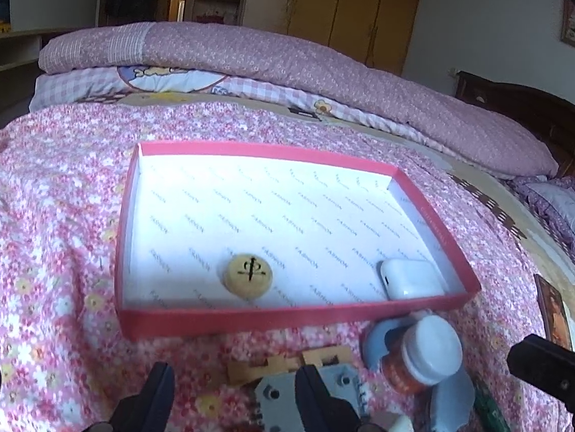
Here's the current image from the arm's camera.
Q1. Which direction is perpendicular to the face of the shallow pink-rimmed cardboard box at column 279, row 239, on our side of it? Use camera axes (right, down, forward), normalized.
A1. x=0.28, y=-0.75, z=-0.61

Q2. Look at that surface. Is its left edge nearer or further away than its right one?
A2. Nearer.

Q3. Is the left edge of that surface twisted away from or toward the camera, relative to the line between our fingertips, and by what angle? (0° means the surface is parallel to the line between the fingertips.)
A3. 8° toward the camera.

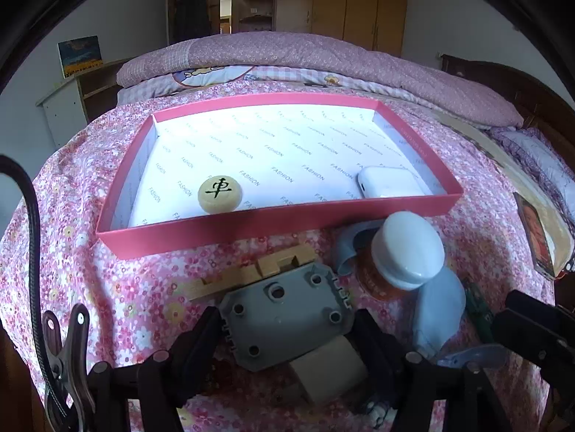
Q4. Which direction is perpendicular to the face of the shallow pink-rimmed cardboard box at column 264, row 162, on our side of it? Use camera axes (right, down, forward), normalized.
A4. x=0.07, y=-0.63, z=-0.77

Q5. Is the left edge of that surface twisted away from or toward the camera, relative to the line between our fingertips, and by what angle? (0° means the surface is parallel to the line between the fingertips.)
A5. 3° toward the camera.

